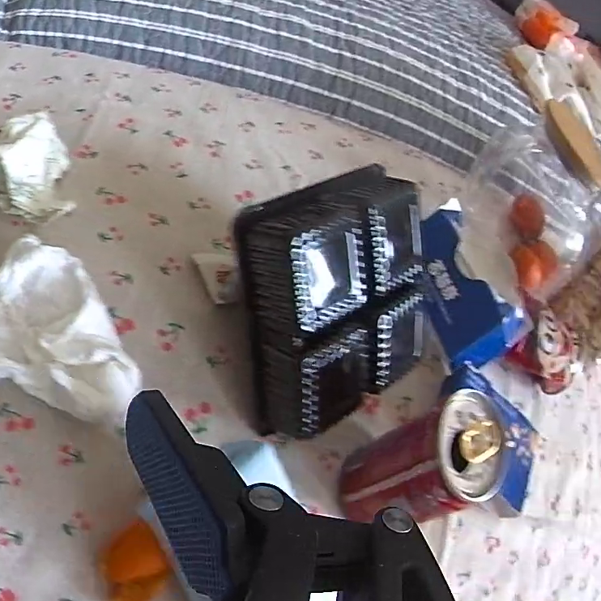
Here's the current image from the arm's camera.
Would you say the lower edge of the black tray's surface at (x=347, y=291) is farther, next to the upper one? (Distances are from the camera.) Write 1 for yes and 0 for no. 1
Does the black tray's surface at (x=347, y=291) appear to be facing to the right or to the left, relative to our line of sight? to the right
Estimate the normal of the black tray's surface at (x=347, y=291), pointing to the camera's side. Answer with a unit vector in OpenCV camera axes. (0.66, 0.19, -0.73)
